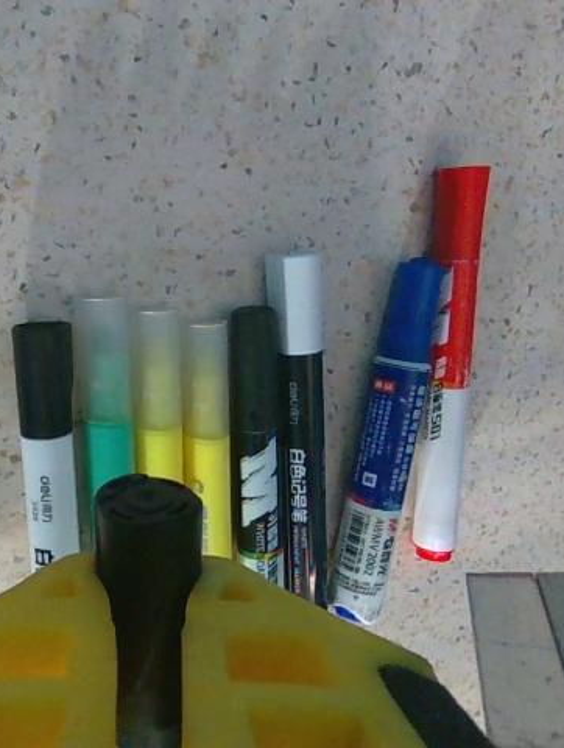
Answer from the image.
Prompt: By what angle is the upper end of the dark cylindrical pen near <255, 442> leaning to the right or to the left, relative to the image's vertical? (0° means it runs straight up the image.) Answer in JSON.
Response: {"direction": "left", "degrees": 1}

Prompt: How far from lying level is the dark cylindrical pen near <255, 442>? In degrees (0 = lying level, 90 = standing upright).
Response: 2 deg

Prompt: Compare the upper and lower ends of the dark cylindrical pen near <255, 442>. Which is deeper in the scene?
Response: lower

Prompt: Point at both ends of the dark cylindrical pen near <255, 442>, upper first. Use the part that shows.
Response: <253, 306> and <256, 584>

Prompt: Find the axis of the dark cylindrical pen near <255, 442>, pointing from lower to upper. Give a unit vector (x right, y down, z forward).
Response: (0.00, -0.98, -0.20)

